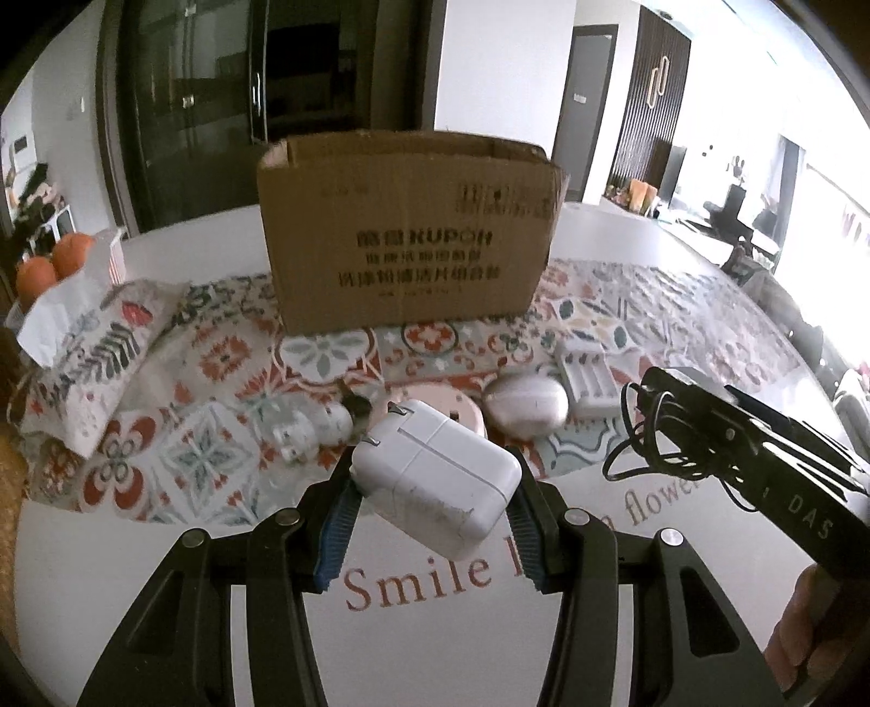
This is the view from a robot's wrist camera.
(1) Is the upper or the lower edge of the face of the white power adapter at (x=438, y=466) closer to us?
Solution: the lower edge
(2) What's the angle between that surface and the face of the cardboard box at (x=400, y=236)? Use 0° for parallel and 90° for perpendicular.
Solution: 89°
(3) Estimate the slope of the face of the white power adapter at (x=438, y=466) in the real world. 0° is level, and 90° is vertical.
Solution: 1°
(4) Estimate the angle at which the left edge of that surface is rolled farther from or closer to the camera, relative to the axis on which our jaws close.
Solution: 3° closer to the camera
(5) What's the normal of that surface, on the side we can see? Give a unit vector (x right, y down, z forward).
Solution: [0.08, -0.70, -0.71]
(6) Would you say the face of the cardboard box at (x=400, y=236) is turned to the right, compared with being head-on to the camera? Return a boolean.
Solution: true
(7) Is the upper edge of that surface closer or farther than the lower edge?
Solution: closer
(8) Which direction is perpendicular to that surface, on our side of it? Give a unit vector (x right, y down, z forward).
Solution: [0.23, 0.71, -0.66]
